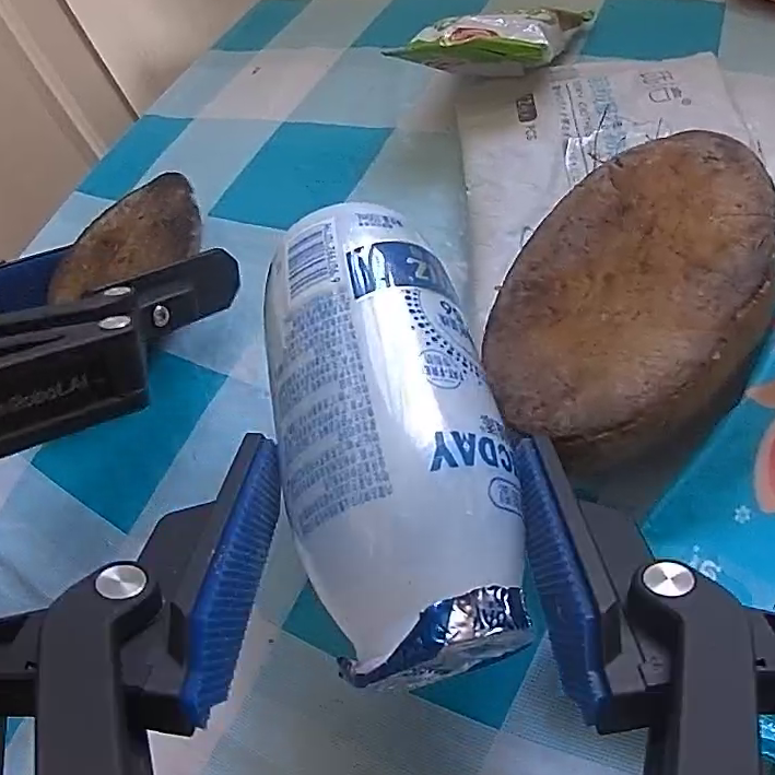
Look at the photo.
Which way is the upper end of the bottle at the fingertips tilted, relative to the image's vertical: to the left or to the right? Left
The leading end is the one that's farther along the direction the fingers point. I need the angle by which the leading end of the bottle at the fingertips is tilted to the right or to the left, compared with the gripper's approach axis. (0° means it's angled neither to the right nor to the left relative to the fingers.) Left by 15°
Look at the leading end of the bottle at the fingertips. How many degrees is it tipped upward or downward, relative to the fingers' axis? Up by 37°
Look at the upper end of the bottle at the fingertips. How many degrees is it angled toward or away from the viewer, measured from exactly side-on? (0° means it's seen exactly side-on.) Away by 28°
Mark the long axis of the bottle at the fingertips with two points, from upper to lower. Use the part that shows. 336,205 and 445,683
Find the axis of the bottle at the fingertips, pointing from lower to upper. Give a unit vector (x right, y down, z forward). x=-0.20, y=-0.85, z=0.49
